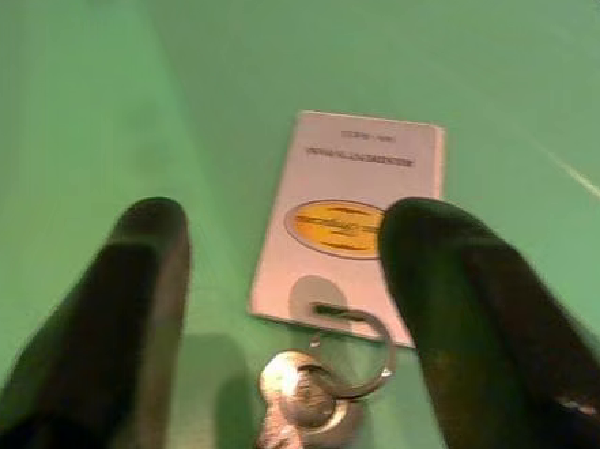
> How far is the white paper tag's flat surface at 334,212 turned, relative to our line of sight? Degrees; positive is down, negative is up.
-34
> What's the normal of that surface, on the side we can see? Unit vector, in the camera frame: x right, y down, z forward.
(-0.03, -0.54, -0.84)
